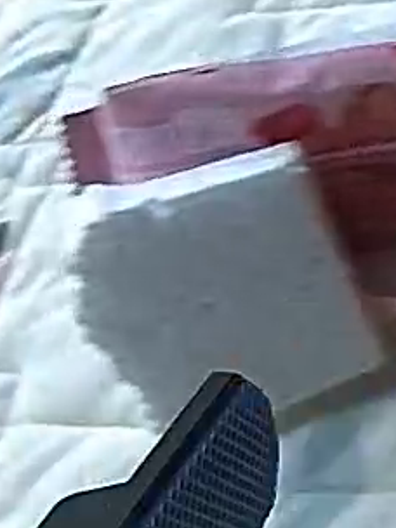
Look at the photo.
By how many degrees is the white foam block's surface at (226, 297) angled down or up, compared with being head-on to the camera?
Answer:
Down by 29 deg.
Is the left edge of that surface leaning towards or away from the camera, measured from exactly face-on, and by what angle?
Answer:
Towards by 2 deg.
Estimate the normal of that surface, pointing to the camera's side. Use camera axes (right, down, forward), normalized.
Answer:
x=0.01, y=0.45, z=-0.89
